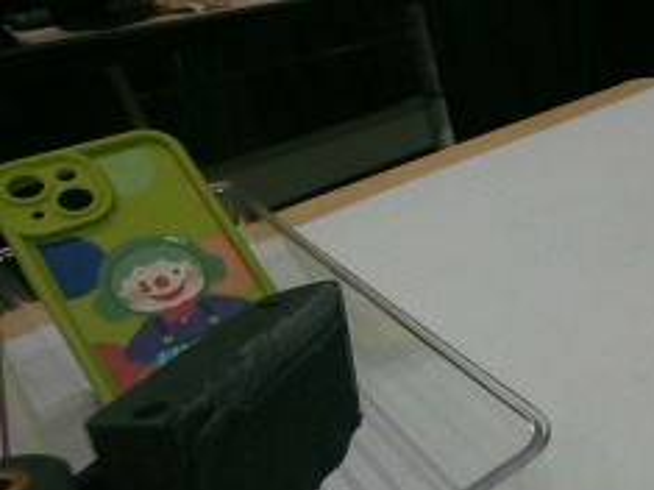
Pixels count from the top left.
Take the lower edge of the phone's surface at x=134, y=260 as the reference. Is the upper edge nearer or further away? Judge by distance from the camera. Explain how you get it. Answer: Normal (right, down, forward): [-0.03, -0.54, -0.84]
Result: Further away
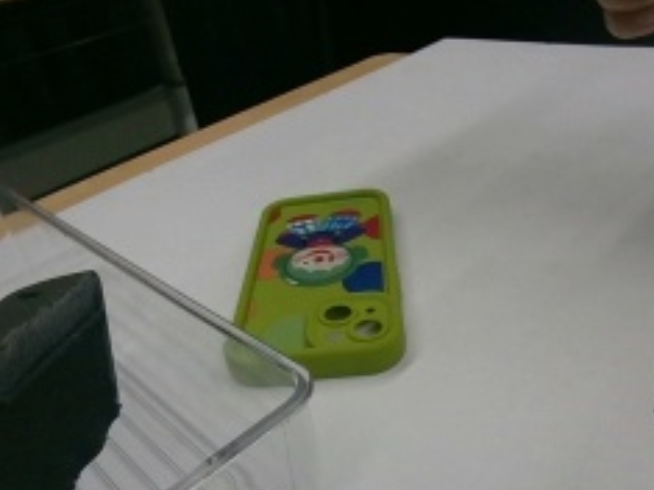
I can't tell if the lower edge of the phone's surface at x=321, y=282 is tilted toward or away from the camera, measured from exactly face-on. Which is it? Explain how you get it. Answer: Normal (right, down, forward): [-0.16, -0.86, -0.48]
Result: Toward
